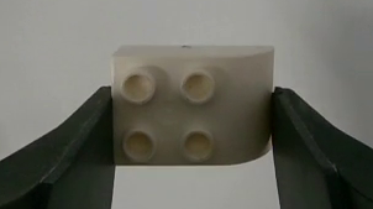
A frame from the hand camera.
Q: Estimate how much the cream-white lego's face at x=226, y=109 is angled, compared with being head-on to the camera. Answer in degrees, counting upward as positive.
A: -11
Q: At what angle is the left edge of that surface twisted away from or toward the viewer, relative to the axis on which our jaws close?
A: Toward by 2 degrees.
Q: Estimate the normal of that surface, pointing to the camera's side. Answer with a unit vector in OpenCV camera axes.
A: x=0.01, y=0.19, z=-0.98
